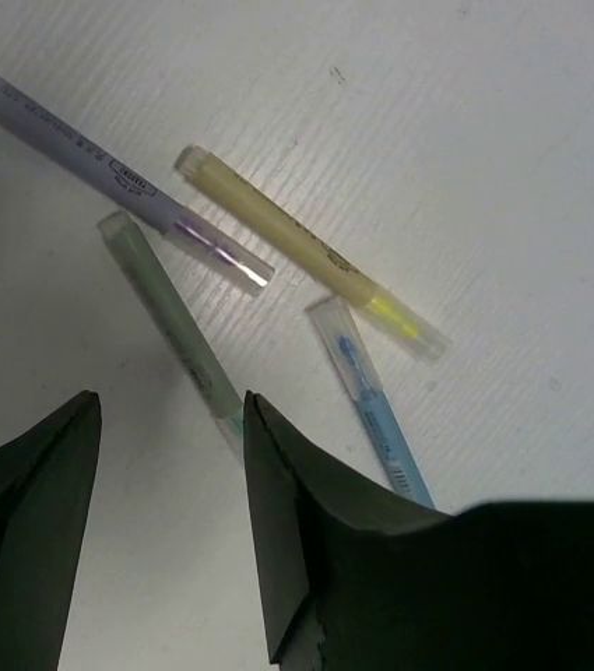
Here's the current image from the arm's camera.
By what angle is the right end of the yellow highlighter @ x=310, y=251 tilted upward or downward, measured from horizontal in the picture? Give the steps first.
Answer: Ends: right x=442, y=353; left x=181, y=154
Result: 37° downward.
